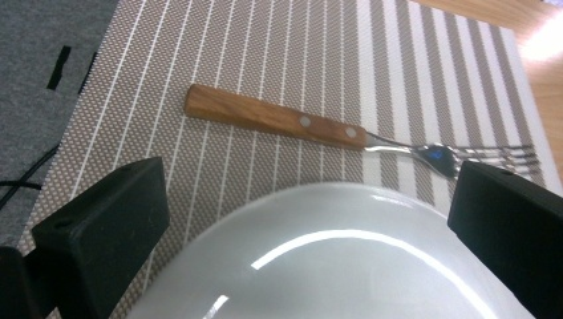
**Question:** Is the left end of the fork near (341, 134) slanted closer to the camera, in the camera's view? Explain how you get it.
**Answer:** Ends: left (185, 100); right (534, 177)
Axis, right to left (right, down, forward): (-0.95, -0.17, -0.28)
Result: yep

